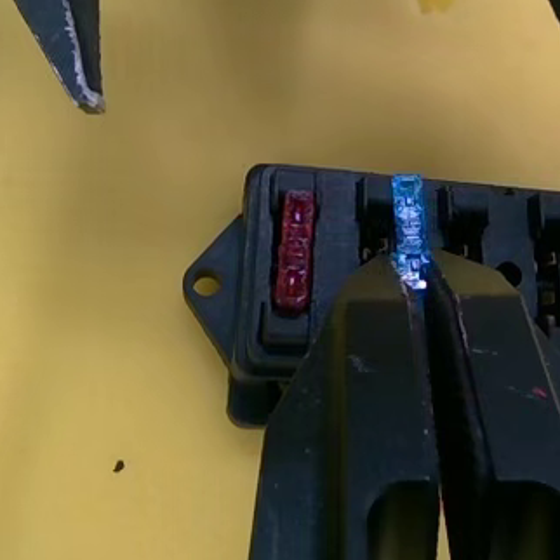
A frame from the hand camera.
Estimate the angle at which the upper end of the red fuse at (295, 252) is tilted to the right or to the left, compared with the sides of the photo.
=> To the right by 4°.
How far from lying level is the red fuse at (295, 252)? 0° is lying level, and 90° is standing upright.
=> 1°.
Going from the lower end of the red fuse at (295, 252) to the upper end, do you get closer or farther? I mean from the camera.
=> Farther.
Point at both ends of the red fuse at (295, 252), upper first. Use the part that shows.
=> (299, 191) and (290, 313)
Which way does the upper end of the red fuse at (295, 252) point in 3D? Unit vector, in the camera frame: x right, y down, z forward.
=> [0.07, -0.96, 0.27]
